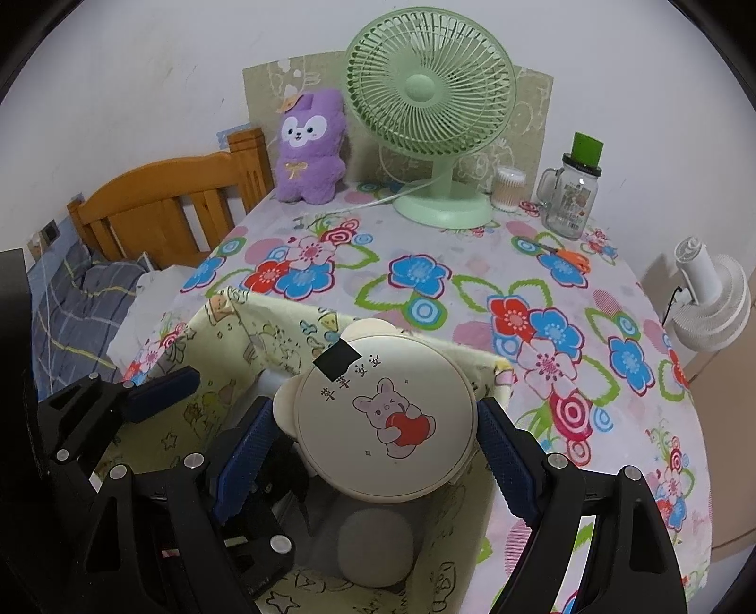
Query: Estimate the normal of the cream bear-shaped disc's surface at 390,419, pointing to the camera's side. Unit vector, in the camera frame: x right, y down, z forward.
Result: [0.02, -0.66, -0.76]
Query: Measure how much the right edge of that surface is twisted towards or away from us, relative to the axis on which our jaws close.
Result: 0°
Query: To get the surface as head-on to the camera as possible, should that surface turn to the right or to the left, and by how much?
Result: turn it to the left by 4°
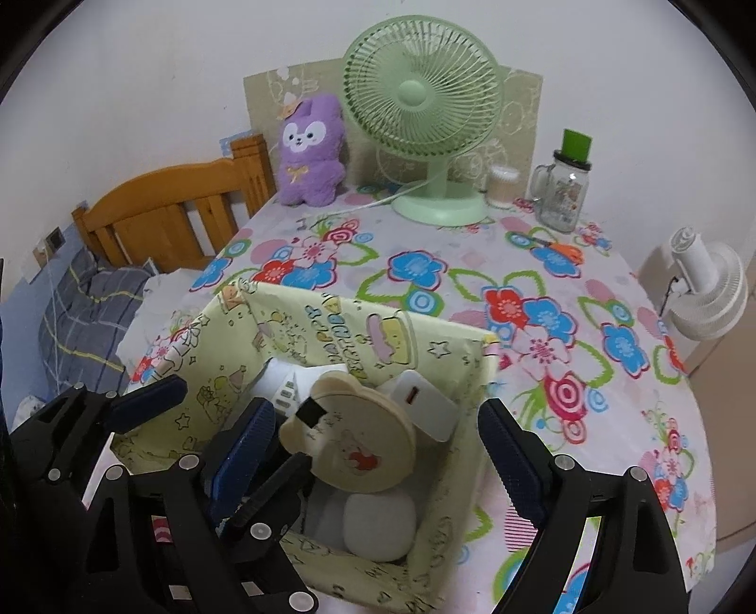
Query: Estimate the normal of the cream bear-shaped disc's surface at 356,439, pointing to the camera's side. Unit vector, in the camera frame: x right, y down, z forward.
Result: [-0.18, 0.12, -0.98]
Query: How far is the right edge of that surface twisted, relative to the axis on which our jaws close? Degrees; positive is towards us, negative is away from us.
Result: 11
